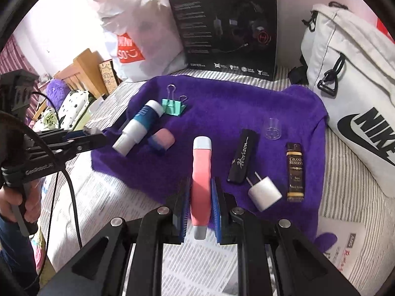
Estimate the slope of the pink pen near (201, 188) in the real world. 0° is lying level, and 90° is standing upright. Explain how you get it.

Ends: upper (202, 136); lower (200, 239)
Axis, lower to upper (right, down, forward): [0.03, -0.93, 0.37]
Up: [-0.23, -0.49, -0.84]
Result: 8°.

